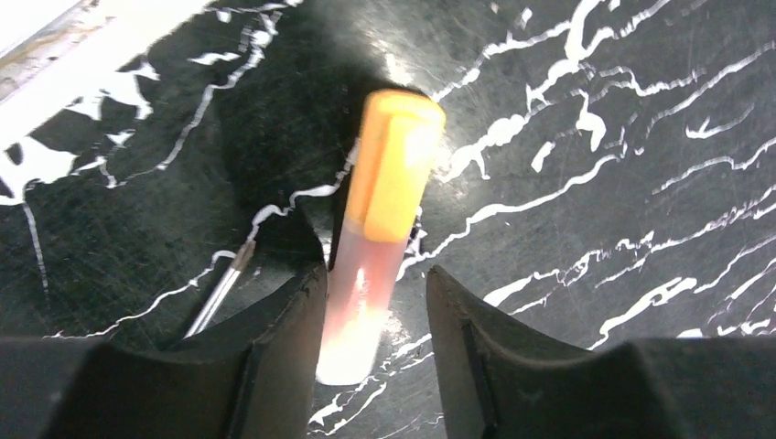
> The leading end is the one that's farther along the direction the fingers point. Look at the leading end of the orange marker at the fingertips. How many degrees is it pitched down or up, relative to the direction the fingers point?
70 degrees up
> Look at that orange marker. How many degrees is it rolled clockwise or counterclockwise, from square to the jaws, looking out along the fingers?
13 degrees clockwise
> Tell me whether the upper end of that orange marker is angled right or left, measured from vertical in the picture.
right
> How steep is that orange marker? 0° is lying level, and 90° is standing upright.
3 degrees
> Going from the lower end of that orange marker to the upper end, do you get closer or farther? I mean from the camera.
closer
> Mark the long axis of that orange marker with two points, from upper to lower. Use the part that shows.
(409, 92) and (337, 387)
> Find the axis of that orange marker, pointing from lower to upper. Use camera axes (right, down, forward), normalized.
(0.22, -0.85, -0.48)
